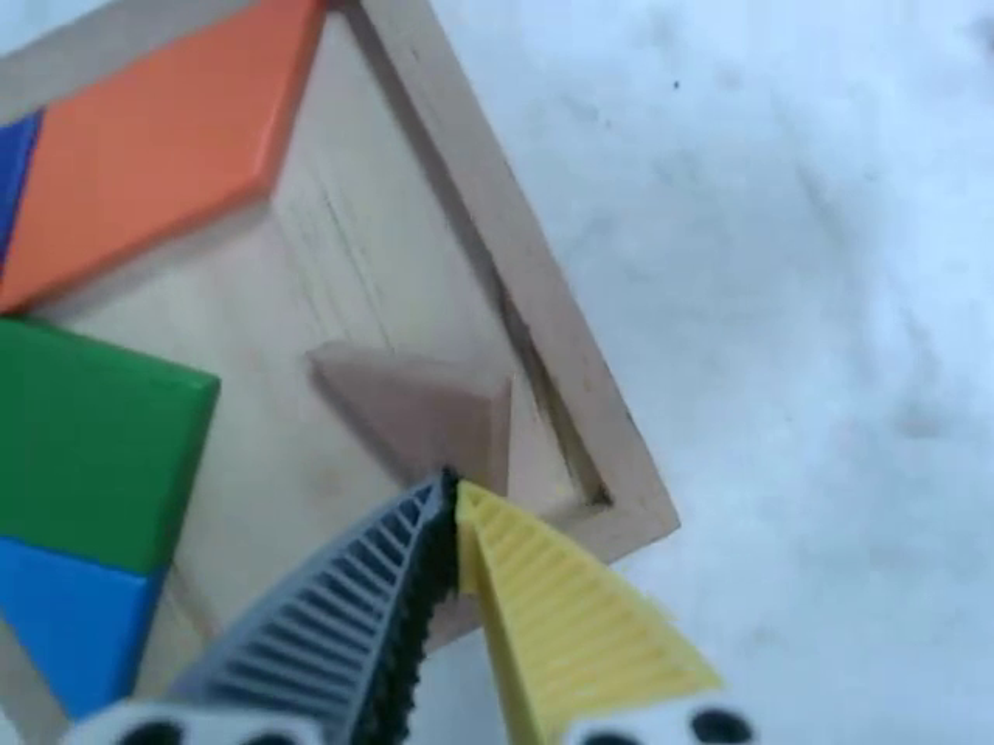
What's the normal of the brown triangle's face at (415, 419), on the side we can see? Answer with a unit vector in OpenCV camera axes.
x=-0.21, y=0.29, z=-0.93

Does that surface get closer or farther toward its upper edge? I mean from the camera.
closer

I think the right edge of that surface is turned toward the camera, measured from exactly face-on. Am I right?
yes

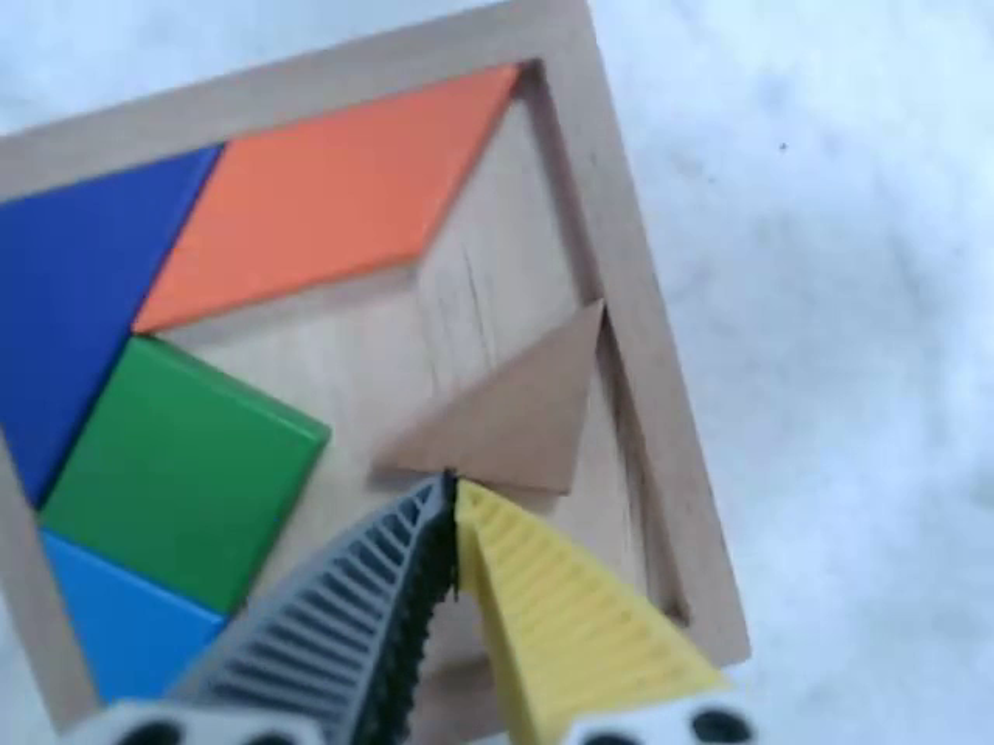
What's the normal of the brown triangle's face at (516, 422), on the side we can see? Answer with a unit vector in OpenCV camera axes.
x=0.03, y=0.06, z=-1.00

